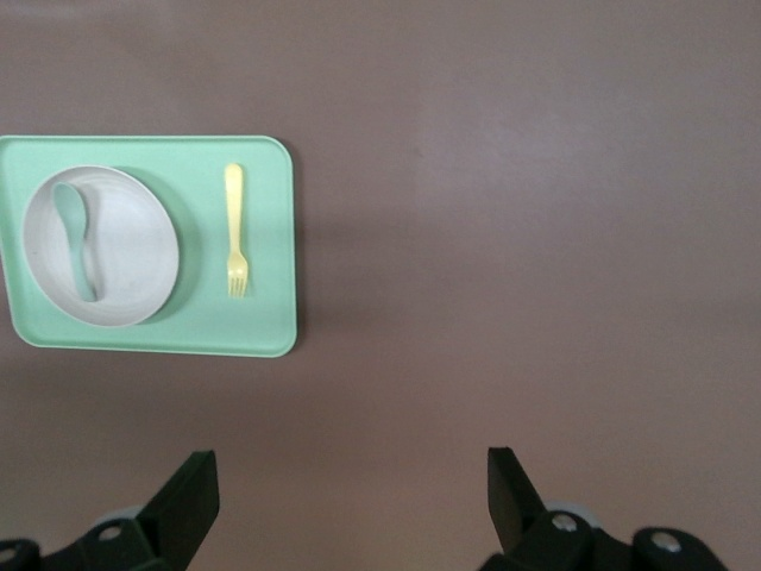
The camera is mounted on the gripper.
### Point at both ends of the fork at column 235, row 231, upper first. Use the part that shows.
column 232, row 163 and column 237, row 296

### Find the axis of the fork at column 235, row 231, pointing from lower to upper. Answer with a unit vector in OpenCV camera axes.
[0.04, -0.97, -0.23]

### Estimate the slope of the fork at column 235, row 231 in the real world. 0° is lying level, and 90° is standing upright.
1 degree

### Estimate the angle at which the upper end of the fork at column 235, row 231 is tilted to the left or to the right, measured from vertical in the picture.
2 degrees left

